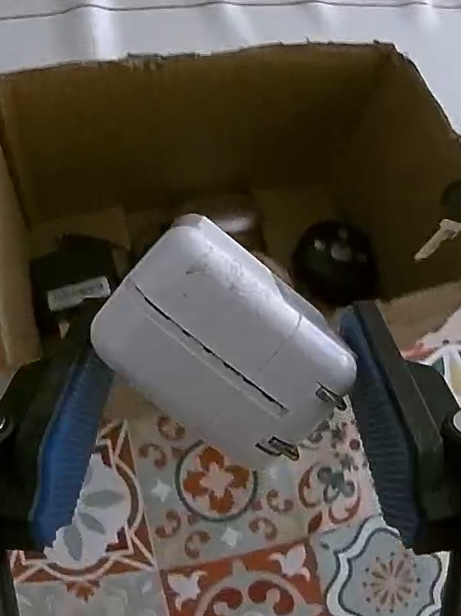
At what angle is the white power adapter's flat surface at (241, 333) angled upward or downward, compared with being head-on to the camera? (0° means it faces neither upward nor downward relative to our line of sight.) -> down by 20 deg
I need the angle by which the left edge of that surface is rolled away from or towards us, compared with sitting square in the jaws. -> away by 1 deg
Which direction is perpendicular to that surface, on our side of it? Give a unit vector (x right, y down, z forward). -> x=0.00, y=0.30, z=-0.96
